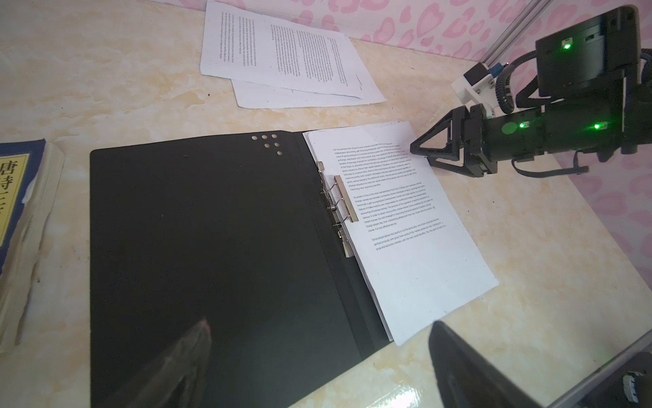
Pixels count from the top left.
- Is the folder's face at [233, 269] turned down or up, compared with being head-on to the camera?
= Up
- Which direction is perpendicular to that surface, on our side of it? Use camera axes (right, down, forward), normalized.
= x=0.30, y=-0.45, z=-0.84
